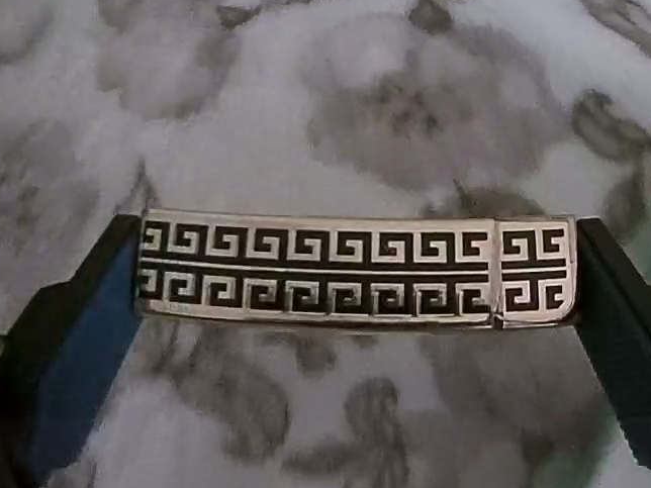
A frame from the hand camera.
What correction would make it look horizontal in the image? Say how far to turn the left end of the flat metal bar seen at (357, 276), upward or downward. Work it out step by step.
Ends: left (135, 261); right (580, 272)
Result: turn it 1° downward
